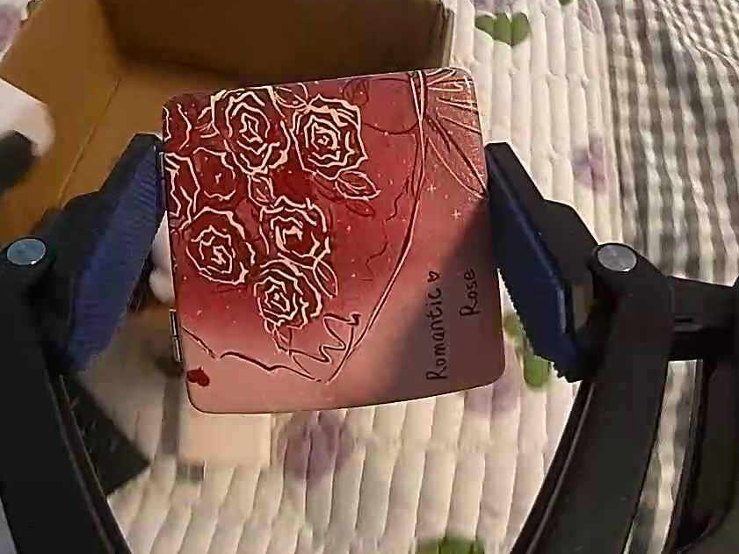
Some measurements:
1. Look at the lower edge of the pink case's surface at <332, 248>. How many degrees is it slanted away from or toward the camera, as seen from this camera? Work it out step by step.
Normal (right, down, forward): (0.04, 0.14, -0.99)
Result: 5 degrees away
